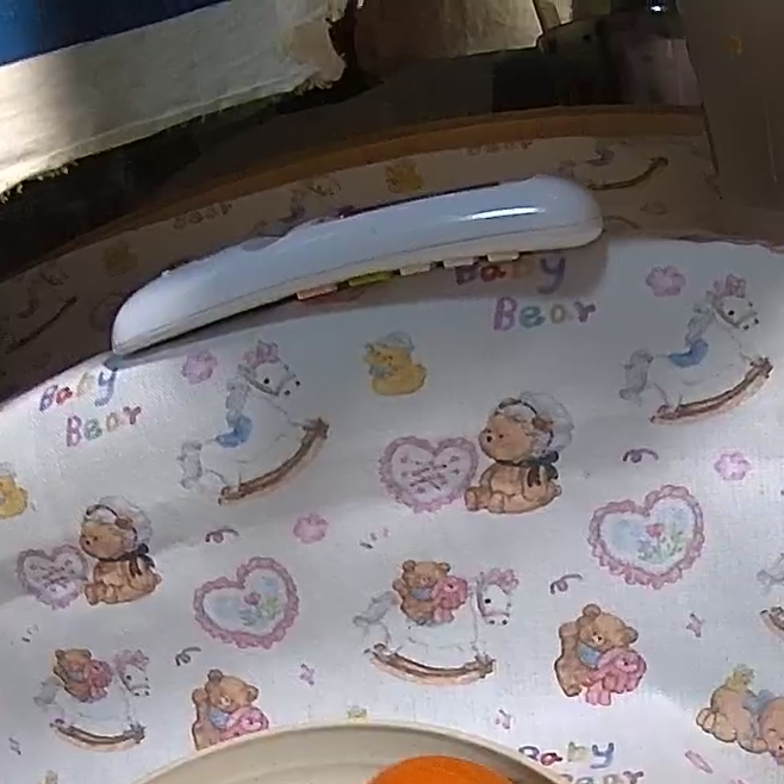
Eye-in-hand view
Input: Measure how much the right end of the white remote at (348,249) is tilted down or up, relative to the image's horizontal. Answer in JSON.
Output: {"direction": "up", "degrees": 14}
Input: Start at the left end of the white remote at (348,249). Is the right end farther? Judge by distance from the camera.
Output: no
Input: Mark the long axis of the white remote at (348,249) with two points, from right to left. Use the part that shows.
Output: (601,210) and (106,332)
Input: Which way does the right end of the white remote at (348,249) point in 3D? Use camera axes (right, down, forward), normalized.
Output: (0.96, -0.17, -0.24)
